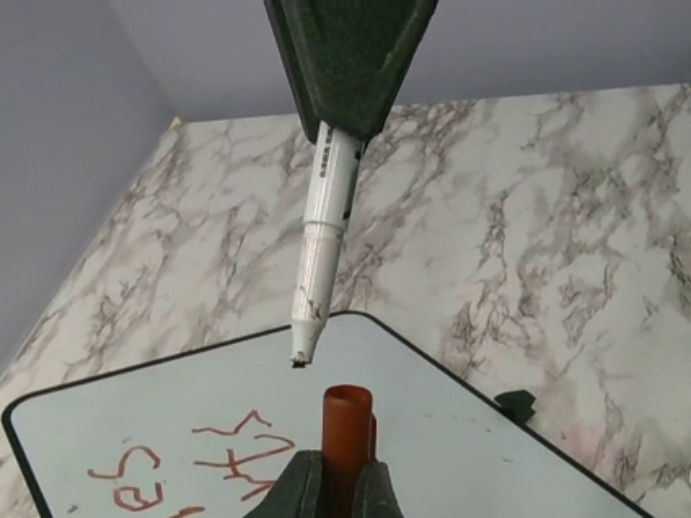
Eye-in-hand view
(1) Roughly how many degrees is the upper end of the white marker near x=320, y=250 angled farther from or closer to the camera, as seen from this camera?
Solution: 7 degrees farther
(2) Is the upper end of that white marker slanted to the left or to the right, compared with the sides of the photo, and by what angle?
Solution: 9 degrees right
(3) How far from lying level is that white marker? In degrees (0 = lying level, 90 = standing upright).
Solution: 33 degrees
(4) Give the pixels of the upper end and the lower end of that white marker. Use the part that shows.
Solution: x=340, y=126 and x=301, y=367
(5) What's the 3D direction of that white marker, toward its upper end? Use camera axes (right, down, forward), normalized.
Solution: x=0.17, y=-0.98, z=0.11
